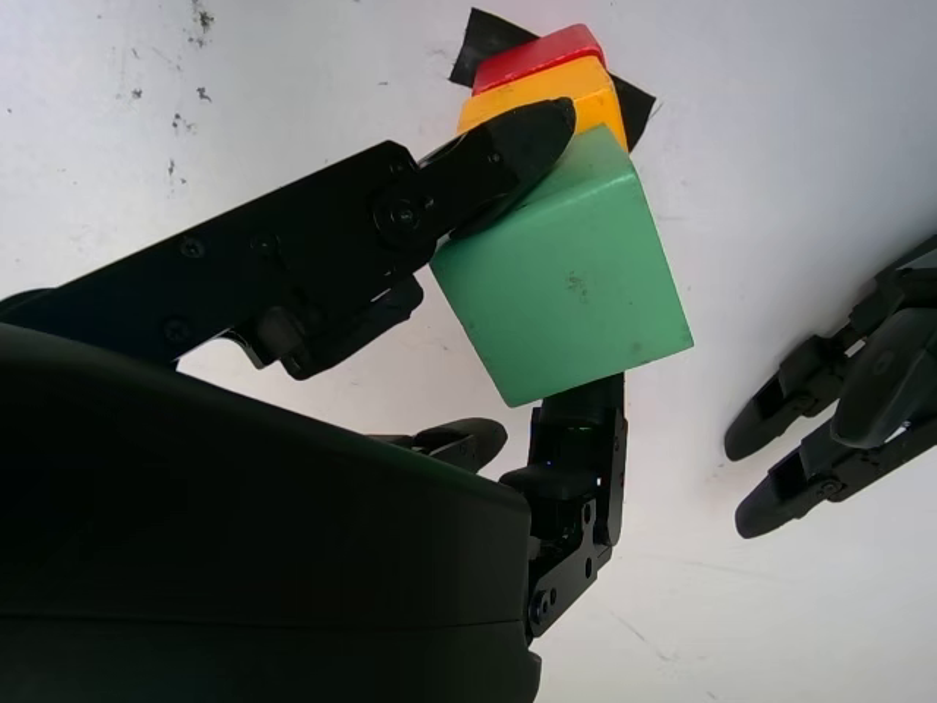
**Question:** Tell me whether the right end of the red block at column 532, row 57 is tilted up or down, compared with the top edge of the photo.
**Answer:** Up.

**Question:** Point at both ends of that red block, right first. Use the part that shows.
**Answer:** column 598, row 33 and column 469, row 80

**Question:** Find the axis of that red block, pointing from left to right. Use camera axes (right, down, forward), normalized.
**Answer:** (0.93, -0.21, -0.32)

